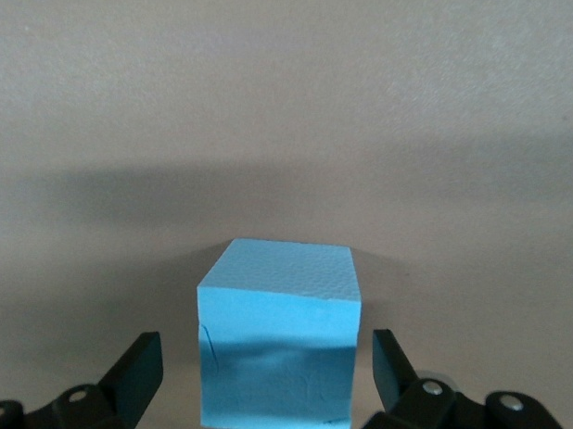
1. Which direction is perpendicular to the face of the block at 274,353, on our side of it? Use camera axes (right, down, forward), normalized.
x=-0.10, y=0.22, z=-0.97
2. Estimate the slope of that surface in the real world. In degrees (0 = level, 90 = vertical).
1°
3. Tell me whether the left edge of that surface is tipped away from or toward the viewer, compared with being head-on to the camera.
away
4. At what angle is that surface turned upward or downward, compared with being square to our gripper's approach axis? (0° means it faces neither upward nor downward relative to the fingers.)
5° down
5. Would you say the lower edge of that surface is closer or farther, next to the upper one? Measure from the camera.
farther
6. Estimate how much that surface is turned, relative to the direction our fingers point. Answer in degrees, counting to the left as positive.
6
